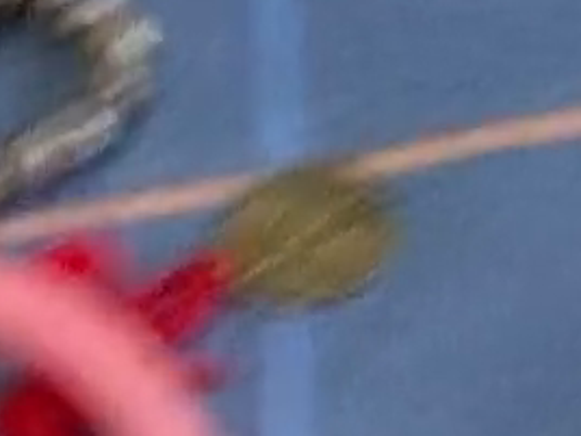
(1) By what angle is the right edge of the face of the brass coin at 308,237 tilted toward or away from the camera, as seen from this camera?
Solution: 14 deg toward the camera.
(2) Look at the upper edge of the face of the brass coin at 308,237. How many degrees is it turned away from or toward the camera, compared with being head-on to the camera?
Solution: 36 deg away from the camera.
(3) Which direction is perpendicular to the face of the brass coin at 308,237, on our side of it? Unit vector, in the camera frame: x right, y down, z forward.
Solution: [-0.21, -0.58, -0.79]
